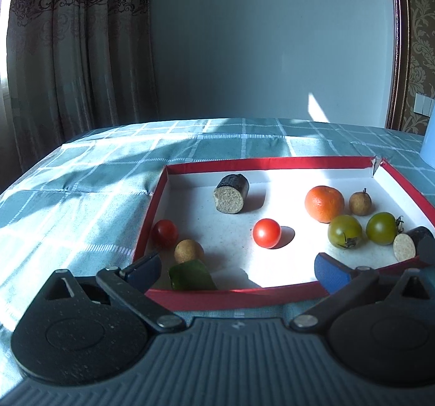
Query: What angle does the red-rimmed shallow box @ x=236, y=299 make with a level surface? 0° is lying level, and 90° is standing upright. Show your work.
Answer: Ends: right x=327, y=288; left x=145, y=300
Axis, left to right (right, down, forward): (1.00, -0.05, -0.02)
Up: (-0.05, -0.82, -0.58)
Result: 0°
